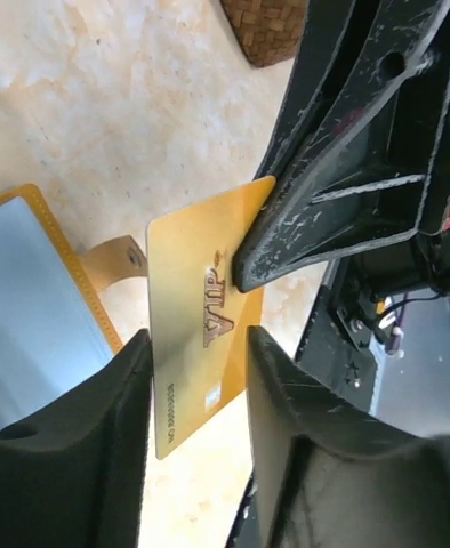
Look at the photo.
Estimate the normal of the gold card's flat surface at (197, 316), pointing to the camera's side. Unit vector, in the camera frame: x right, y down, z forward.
(0.77, 0.32, -0.54)
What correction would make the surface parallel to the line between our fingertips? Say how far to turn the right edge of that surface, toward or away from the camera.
turn it 49° toward the camera
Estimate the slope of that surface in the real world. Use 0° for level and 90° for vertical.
32°
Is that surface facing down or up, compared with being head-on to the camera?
down
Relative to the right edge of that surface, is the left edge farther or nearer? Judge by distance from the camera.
nearer
